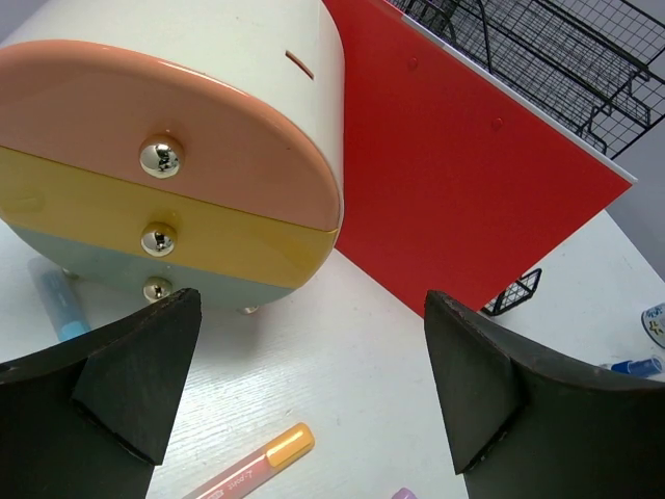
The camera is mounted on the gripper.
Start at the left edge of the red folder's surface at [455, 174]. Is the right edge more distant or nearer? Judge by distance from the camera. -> Nearer
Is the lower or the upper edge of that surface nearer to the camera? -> The upper edge
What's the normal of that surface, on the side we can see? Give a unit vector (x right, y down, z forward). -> (-0.41, 0.52, -0.75)
